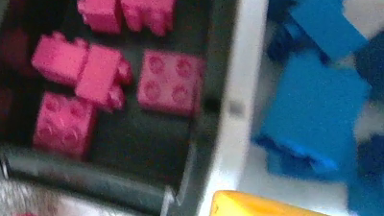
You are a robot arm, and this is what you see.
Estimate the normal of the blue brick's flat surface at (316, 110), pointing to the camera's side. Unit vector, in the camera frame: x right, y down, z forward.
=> [0.06, -0.20, -0.98]
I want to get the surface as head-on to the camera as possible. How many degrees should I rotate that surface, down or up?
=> Turn it down by 12°.
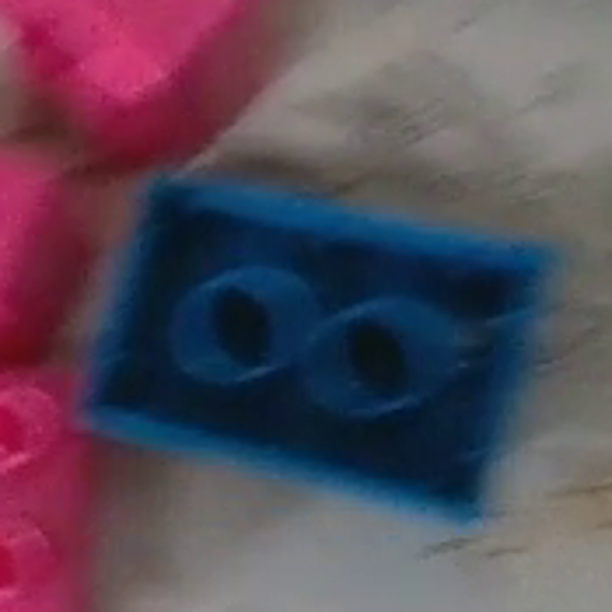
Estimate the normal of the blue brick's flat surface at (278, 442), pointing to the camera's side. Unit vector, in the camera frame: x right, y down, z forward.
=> [-0.07, -0.20, -0.98]
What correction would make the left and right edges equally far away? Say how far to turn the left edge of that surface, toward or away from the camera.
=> Turn it toward the camera by 5°.
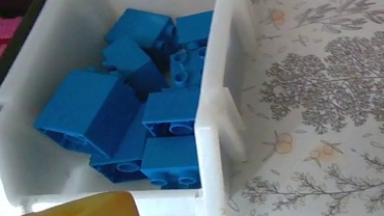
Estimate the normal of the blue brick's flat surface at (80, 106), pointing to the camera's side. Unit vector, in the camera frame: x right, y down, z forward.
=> [-0.30, -0.48, -0.82]
